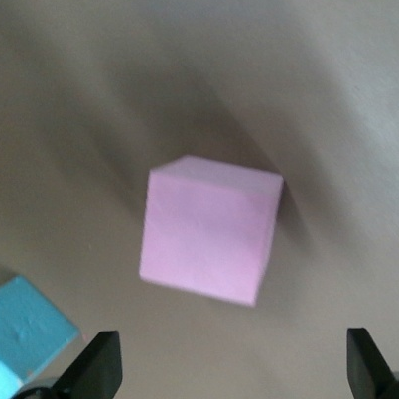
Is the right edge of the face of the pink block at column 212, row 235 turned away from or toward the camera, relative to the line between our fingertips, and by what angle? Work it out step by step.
Normal (right, down, forward): (-0.29, 0.23, -0.93)
Line between the fingertips: (0.99, -0.01, -0.15)
Result: toward the camera by 9 deg
